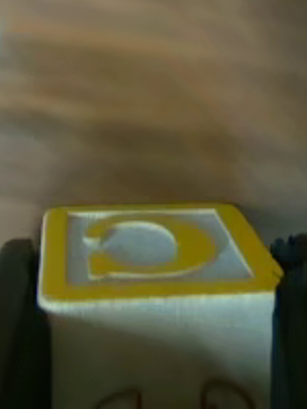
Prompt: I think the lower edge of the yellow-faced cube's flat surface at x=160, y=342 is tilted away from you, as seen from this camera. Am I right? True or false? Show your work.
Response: Normal (right, down, forward): [0.11, 0.49, -0.87]
Result: true

